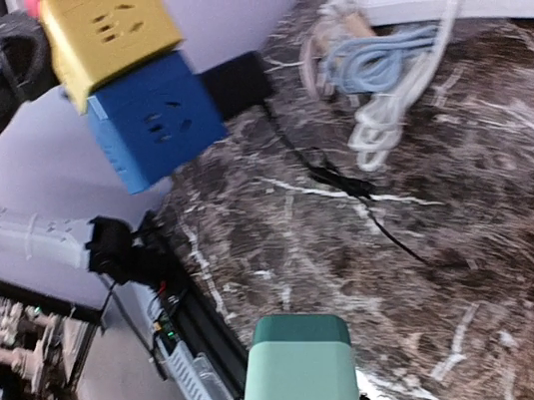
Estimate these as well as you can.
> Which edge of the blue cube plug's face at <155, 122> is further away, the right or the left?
the right edge
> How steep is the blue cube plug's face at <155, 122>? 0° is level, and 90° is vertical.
85 deg
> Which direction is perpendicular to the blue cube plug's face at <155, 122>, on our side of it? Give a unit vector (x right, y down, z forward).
[0.53, 0.12, -0.84]
